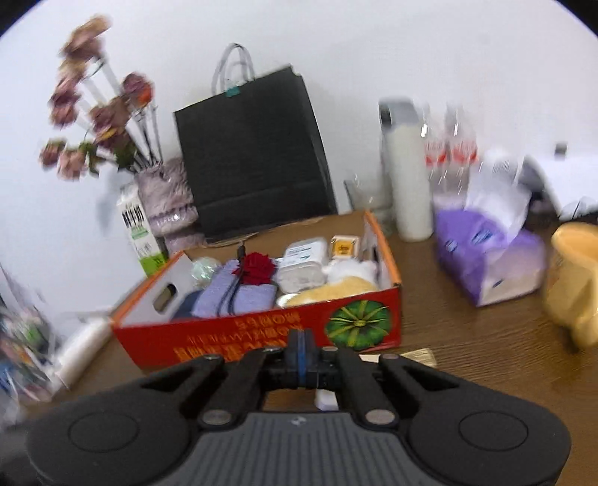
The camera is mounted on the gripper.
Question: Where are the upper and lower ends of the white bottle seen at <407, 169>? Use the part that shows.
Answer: <394, 98> and <415, 241>

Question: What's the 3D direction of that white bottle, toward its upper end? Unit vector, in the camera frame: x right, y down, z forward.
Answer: [-0.25, -0.90, -0.37]

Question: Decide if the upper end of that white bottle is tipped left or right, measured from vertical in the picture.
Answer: Left.

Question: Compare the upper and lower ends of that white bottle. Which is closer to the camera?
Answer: The upper end.

